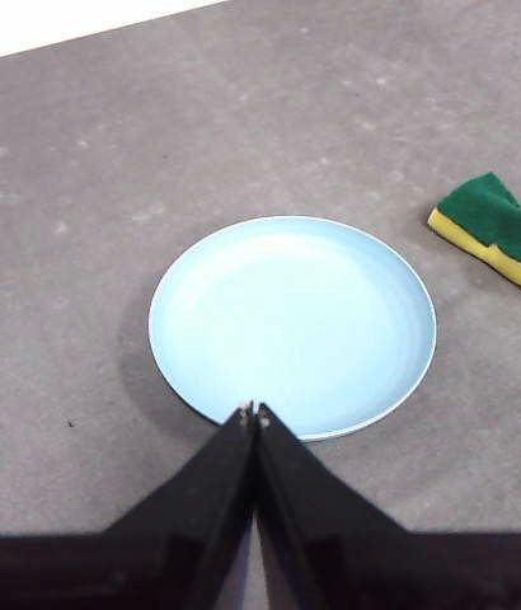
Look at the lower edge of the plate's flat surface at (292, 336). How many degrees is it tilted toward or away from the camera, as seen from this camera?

35 degrees toward the camera

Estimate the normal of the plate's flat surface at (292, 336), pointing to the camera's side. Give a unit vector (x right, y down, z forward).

x=-0.03, y=-0.62, z=-0.78

